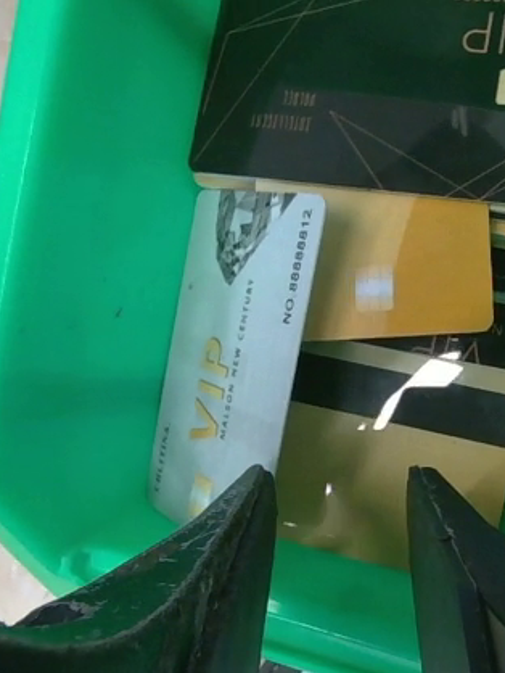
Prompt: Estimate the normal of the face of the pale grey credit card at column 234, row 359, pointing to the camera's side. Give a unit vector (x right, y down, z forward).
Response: (-0.71, -0.08, -0.70)

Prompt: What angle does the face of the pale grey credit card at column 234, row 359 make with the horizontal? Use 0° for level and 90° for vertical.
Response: 25 deg

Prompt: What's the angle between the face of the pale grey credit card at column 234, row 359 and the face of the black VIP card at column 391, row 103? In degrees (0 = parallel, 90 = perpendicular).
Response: 27 deg

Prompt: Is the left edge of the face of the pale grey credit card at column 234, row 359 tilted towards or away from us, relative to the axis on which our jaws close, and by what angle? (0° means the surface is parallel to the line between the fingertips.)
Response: 37 deg away

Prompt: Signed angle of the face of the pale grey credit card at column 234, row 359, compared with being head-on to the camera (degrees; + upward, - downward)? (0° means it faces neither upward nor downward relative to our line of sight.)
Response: 5

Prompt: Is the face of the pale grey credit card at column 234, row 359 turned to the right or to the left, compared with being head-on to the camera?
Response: left

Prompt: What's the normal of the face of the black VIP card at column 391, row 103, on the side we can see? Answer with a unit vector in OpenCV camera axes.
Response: (-0.32, -0.15, -0.94)

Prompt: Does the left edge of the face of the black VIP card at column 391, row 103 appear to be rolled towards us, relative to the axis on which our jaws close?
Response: nope

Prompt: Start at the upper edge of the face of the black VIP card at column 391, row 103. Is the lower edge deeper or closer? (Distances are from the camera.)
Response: closer

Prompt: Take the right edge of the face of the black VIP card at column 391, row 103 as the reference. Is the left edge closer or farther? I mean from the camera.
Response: farther

